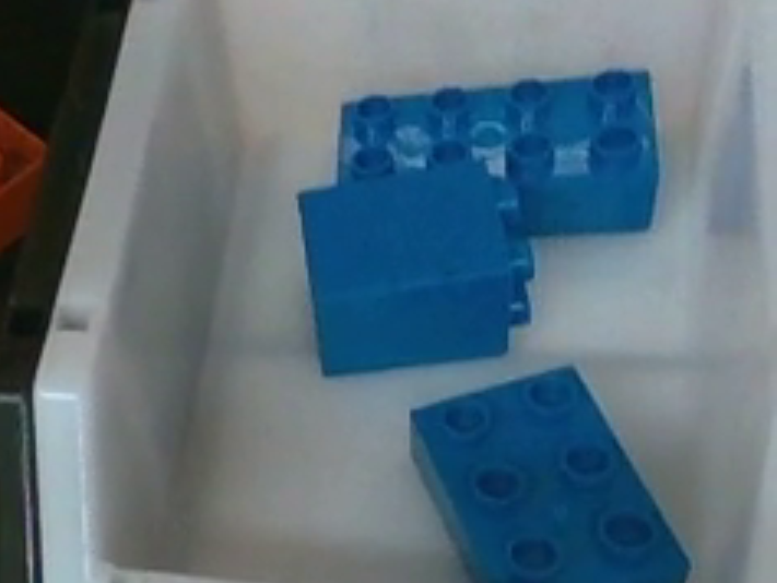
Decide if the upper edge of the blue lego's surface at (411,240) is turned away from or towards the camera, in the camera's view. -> Away
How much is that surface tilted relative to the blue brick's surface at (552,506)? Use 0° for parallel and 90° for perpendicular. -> 3°
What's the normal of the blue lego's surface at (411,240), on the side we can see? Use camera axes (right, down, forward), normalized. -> [-0.05, -0.56, -0.82]
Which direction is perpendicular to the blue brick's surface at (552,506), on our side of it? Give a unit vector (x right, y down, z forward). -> [-0.05, -0.61, -0.79]
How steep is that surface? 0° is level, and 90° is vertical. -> 1°
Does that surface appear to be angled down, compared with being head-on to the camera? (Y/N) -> N
